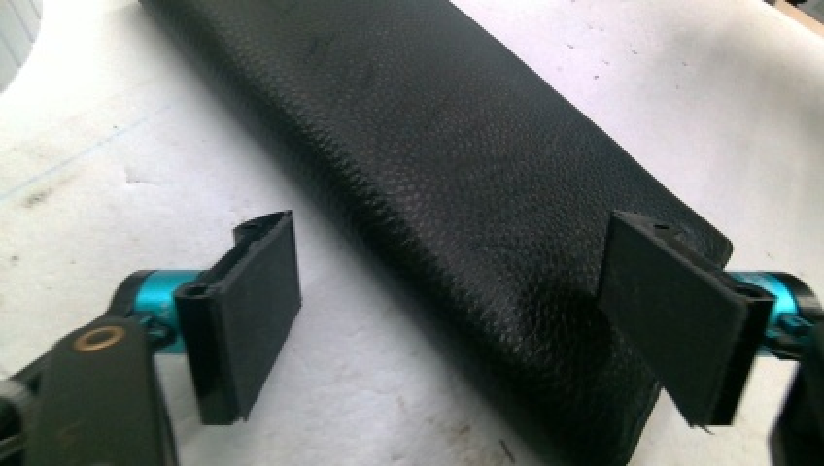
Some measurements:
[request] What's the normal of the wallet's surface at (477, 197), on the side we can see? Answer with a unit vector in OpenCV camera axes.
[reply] [0.26, -0.49, -0.83]
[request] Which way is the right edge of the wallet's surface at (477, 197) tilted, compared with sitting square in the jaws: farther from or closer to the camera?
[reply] farther
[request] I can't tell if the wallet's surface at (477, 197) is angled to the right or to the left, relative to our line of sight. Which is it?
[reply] right
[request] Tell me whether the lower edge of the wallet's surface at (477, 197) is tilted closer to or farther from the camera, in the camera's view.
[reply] closer
